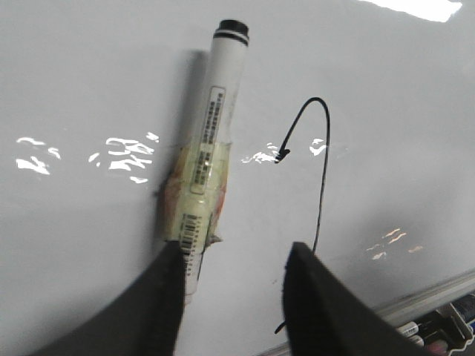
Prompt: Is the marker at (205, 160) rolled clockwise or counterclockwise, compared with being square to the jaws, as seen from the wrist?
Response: CW

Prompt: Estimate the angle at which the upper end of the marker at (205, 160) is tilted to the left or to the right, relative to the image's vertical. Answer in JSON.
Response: {"direction": "right", "degrees": 10}

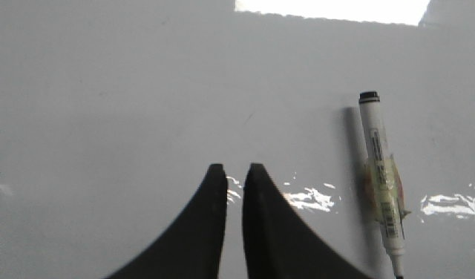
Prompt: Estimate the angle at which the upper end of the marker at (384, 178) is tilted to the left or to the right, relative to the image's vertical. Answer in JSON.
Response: {"direction": "left", "degrees": 10}

